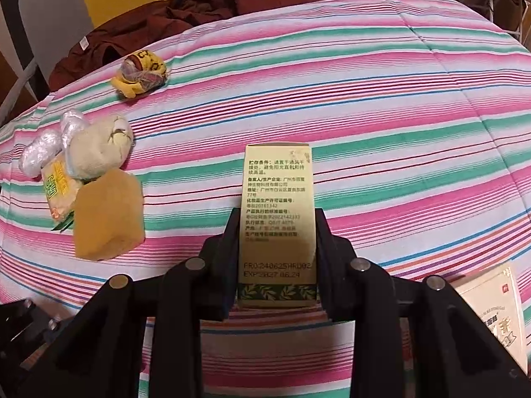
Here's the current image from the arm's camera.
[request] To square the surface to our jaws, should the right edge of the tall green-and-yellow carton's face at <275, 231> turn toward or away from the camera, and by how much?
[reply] turn it 2 degrees away from the camera
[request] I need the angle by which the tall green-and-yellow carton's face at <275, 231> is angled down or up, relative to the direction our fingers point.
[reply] 44 degrees up
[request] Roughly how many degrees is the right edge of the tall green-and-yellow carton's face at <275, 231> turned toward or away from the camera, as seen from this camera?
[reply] 2 degrees toward the camera
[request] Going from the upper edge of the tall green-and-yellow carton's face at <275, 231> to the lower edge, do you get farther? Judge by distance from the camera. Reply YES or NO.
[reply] NO
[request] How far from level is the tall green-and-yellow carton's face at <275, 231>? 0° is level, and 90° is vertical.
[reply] 10 degrees
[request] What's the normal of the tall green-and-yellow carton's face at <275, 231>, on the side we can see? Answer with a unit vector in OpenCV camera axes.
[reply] (-0.07, -0.30, -0.95)
